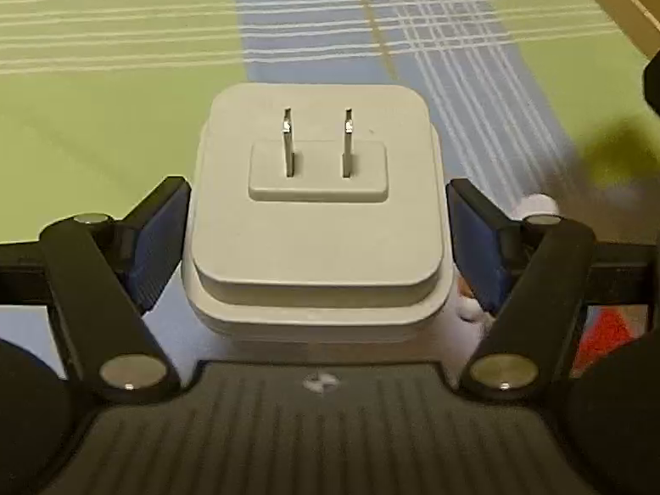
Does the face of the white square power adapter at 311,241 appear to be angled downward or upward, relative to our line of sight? up
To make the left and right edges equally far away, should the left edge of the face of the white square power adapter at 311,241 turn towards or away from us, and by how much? 0 degrees
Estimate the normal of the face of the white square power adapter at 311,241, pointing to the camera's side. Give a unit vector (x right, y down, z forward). [0.02, -0.44, -0.90]
